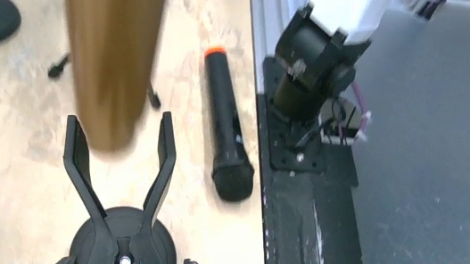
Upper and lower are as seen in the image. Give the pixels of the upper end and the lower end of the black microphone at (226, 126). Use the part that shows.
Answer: (215, 47) and (236, 201)
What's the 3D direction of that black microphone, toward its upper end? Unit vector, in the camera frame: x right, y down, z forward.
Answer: [-0.12, -0.74, 0.66]
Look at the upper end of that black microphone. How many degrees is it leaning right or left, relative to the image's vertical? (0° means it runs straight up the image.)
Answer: 8° left
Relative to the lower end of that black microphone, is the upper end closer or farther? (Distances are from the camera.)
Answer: farther
